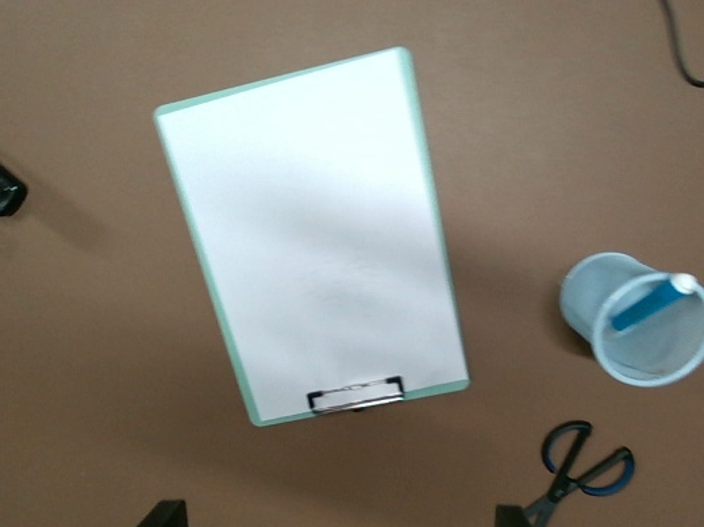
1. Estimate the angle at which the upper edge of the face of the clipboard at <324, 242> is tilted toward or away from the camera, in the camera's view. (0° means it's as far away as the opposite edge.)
Toward by 8°.
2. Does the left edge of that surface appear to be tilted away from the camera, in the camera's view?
Yes.
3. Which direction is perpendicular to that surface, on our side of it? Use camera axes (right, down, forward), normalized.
[-0.10, 0.17, -0.98]
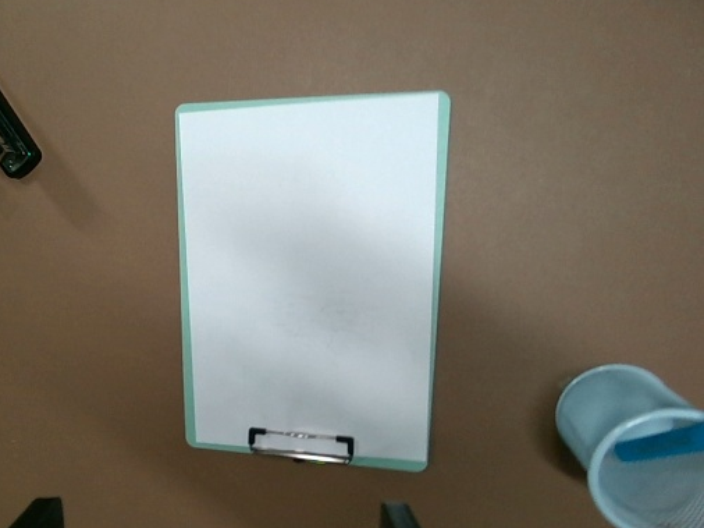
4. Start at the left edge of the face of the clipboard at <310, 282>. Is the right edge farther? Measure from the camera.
No.
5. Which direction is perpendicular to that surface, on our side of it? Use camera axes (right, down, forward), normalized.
[-0.10, 0.09, -0.99]
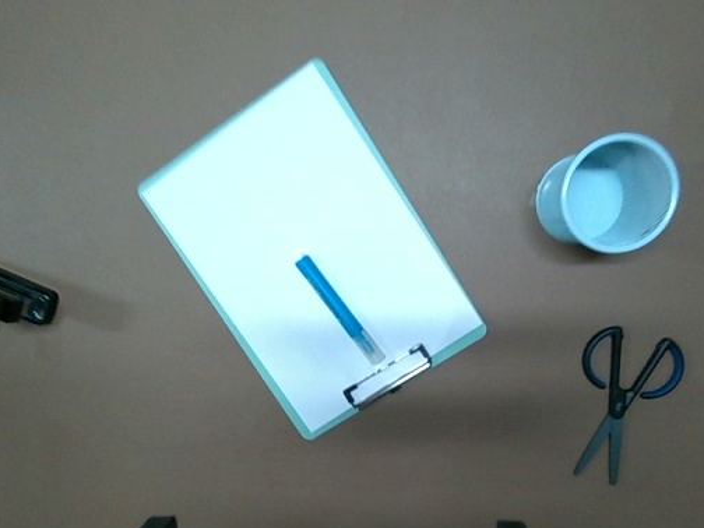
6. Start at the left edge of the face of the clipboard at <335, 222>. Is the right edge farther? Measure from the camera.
No.
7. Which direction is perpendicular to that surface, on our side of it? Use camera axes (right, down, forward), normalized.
[-0.12, 0.04, -0.99]
